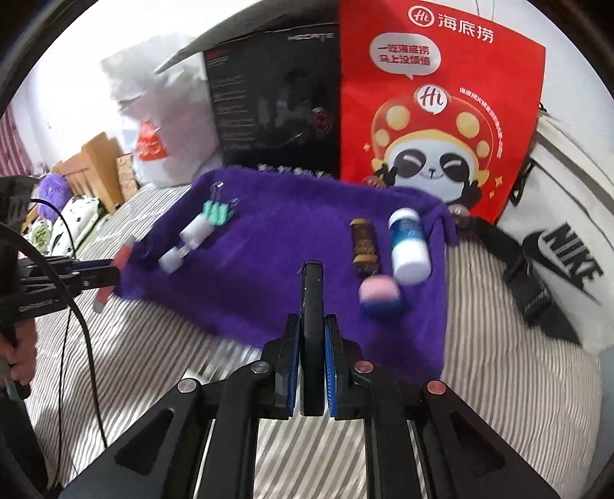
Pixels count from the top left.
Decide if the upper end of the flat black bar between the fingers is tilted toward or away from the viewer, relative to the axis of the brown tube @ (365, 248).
toward
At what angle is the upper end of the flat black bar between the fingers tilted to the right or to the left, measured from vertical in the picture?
left by 1 deg
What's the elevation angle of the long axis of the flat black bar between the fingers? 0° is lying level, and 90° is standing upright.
15 deg
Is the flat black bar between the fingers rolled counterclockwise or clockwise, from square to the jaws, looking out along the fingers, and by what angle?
CCW by 2 deg
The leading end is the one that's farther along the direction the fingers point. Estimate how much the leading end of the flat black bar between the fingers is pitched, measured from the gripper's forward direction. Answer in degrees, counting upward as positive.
50
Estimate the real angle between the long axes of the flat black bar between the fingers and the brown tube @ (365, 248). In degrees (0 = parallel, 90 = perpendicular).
16 deg
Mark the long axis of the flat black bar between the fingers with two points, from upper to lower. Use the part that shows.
(311, 260) and (315, 416)
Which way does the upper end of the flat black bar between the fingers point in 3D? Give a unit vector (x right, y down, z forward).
x=-0.01, y=-0.88, z=0.47
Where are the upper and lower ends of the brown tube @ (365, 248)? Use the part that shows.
(361, 217) and (368, 280)
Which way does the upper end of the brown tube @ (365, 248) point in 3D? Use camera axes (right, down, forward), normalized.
x=0.09, y=-0.73, z=0.68
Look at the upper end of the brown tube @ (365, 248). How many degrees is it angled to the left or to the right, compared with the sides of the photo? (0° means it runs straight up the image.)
left by 6 deg
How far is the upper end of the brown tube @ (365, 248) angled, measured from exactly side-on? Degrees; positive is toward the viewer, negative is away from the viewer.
-44
